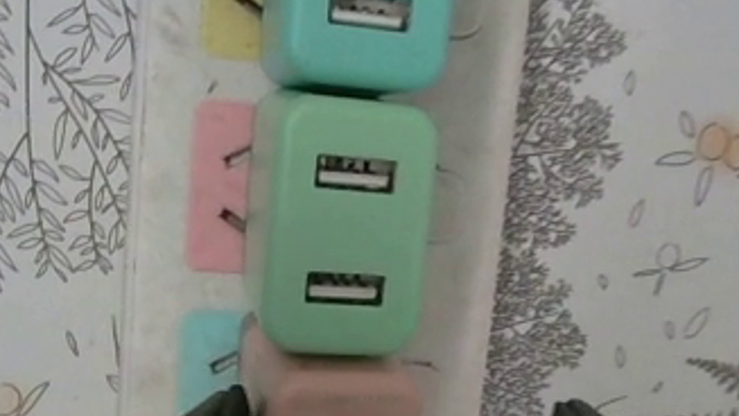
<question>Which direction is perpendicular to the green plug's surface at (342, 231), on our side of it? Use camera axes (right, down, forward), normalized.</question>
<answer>[0.12, 0.15, -0.98]</answer>
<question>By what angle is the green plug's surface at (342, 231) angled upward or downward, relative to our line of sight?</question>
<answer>10 degrees down</answer>
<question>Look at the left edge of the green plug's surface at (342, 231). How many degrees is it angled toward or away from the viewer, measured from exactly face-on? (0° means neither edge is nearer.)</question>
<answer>6 degrees toward</answer>
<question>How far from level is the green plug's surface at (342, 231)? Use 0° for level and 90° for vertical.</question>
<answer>4 degrees</answer>
